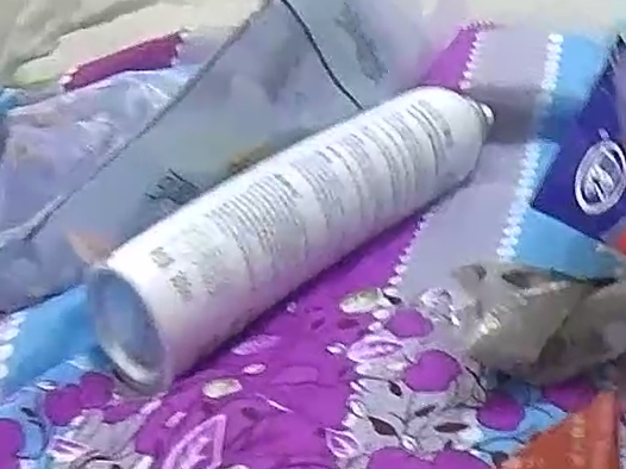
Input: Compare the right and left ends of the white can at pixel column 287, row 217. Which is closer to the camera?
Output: the left end
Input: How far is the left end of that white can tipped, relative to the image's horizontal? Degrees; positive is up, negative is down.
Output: -34
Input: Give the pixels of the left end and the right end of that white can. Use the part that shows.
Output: column 107, row 355 and column 485, row 104
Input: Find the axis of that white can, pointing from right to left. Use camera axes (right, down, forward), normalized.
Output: x=-0.67, y=0.42, z=-0.61
